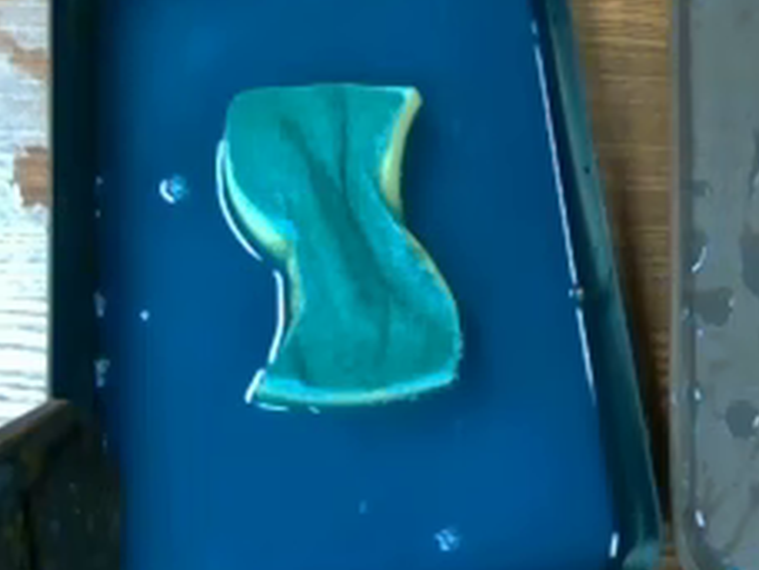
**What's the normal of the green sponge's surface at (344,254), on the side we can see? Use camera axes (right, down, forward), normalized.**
(0.02, -0.19, -0.98)

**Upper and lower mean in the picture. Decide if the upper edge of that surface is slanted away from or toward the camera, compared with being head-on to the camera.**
away

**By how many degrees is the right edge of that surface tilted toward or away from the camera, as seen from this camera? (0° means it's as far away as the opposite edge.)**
0 deg

